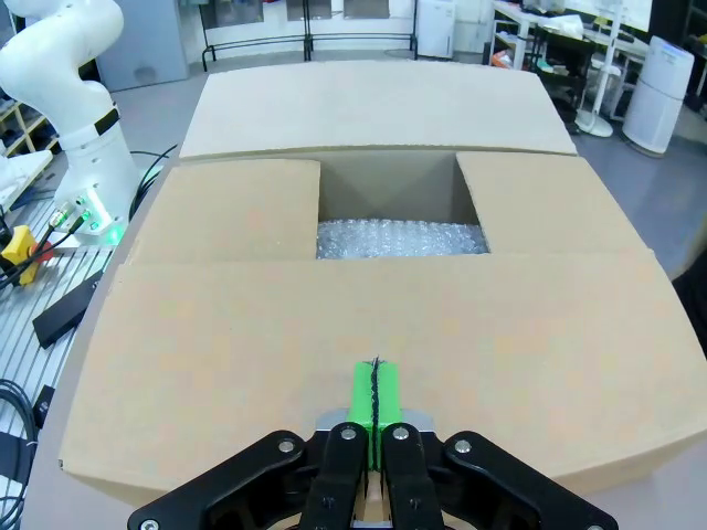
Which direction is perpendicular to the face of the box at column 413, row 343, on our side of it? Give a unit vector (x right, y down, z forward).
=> [-0.02, -0.67, -0.74]
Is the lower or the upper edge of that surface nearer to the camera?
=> lower
